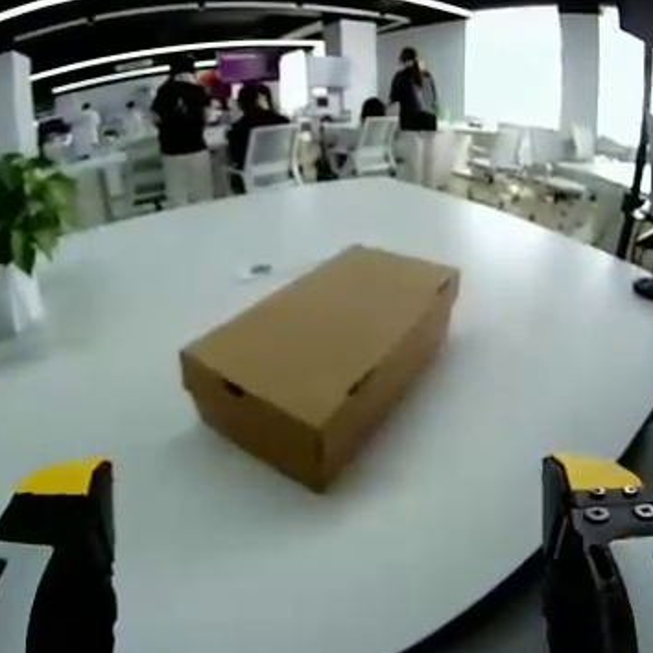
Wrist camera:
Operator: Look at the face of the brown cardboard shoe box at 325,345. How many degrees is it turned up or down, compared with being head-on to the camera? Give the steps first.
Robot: Normal (right, down, forward): (-0.03, -0.83, -0.55)
Result: Up by 53°.
